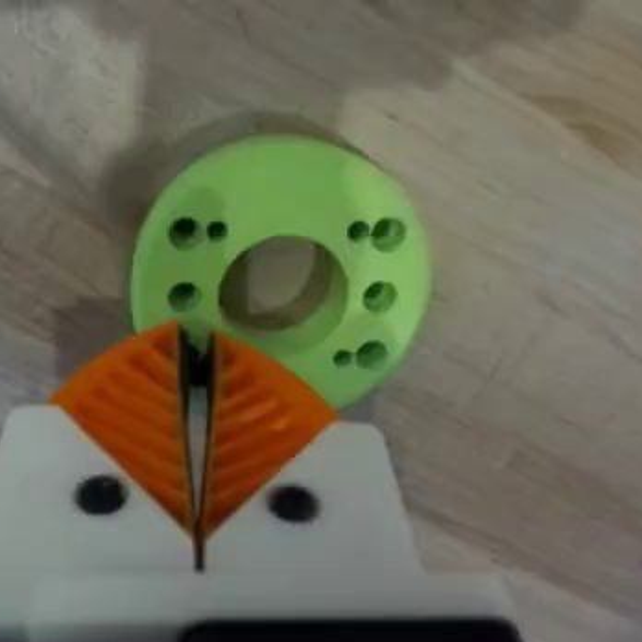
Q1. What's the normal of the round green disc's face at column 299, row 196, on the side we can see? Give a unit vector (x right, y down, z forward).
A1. x=0.24, y=0.36, z=-0.90

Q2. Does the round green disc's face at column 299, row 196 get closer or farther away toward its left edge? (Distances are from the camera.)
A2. Closer.

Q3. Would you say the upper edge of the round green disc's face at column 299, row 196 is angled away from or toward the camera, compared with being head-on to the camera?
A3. Toward.

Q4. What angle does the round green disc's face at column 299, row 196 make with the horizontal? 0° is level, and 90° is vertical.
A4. 1 deg.

